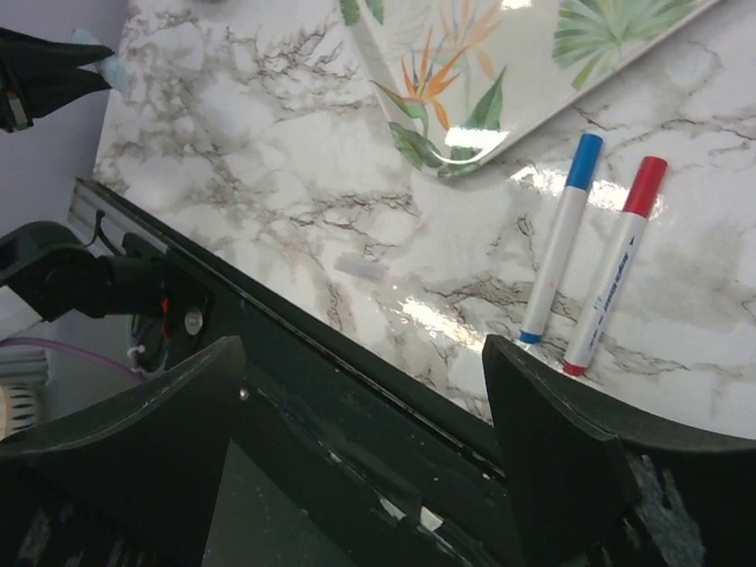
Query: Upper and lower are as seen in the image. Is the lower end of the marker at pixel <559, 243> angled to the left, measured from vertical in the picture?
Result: Yep.
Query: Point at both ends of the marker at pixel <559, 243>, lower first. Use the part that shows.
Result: <527, 343> and <594, 134>
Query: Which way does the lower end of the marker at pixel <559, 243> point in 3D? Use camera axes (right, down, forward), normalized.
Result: (-0.26, 0.96, 0.13)
